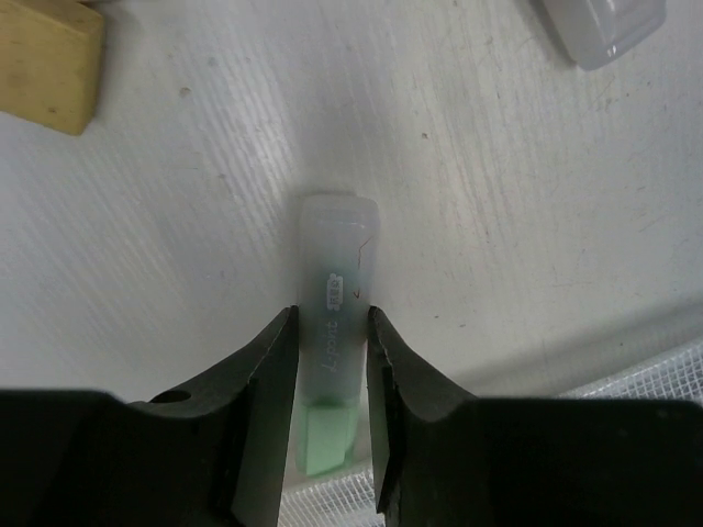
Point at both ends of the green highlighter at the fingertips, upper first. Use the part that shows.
(339, 193) and (325, 476)
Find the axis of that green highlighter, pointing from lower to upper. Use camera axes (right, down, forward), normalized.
x=0.06, y=-0.93, z=-0.36
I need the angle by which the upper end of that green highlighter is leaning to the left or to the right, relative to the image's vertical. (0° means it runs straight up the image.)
to the right by 3°
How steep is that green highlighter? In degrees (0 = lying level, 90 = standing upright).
4°
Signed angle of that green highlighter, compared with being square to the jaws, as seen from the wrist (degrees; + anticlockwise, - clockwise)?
-3
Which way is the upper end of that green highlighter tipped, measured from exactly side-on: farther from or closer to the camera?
closer to the camera
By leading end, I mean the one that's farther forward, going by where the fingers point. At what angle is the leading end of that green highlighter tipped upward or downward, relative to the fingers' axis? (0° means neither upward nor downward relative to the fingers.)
upward by 61°
